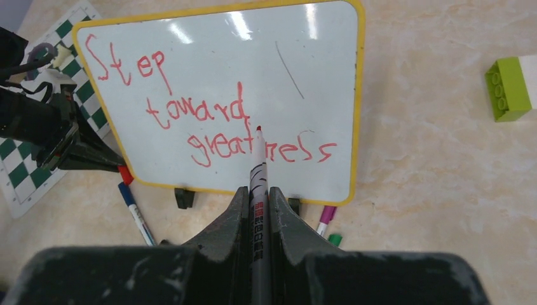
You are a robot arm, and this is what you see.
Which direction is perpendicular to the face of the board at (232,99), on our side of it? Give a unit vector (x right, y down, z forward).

x=-0.28, y=0.50, z=-0.82

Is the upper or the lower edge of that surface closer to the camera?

The upper edge.

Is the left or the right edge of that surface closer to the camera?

The right edge.

